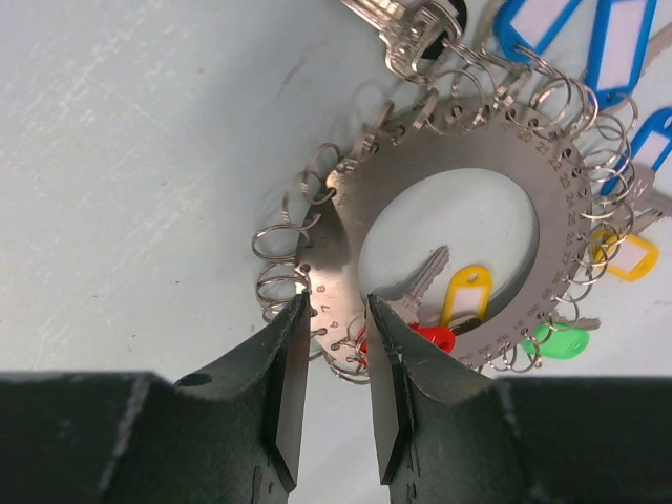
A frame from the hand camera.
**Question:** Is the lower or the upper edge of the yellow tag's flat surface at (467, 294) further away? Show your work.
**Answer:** Normal (right, down, forward): (0.18, 0.43, -0.89)
Result: Lower.

